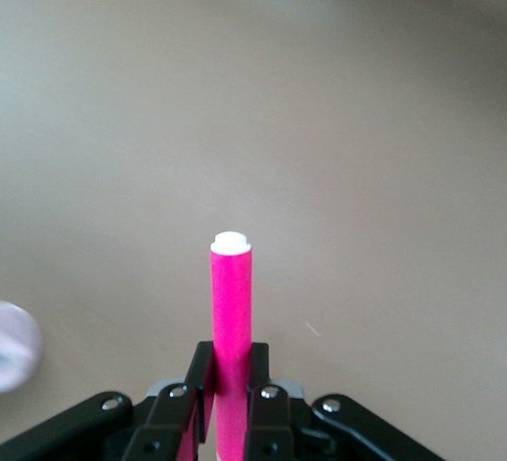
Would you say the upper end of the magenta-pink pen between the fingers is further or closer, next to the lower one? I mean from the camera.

Closer.

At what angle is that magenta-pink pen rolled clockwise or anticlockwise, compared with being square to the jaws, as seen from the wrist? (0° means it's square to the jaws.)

2° clockwise.

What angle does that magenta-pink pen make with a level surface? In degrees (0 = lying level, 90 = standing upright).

26°.

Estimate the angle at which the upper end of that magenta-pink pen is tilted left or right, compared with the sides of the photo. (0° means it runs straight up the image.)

0°.

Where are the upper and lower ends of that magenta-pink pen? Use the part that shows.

(232, 231) and (232, 460)

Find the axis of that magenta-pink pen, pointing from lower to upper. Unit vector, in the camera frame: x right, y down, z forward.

x=0.01, y=-0.97, z=-0.24

